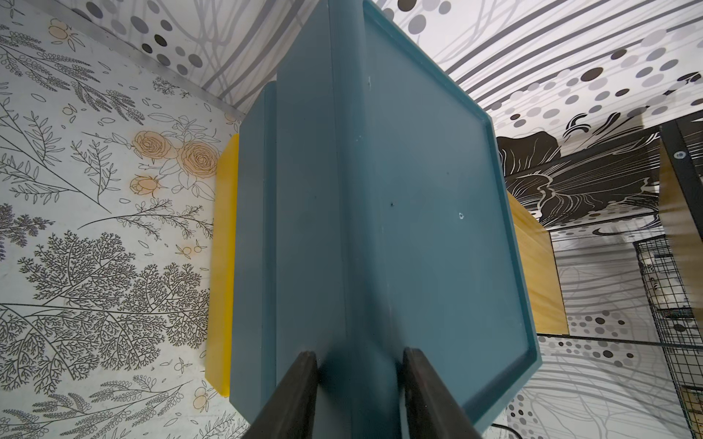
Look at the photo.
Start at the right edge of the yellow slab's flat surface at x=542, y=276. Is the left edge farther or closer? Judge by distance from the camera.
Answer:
closer
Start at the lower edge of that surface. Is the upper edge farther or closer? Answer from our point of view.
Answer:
farther
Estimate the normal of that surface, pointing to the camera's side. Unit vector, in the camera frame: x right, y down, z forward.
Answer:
(0.65, -0.24, -0.72)
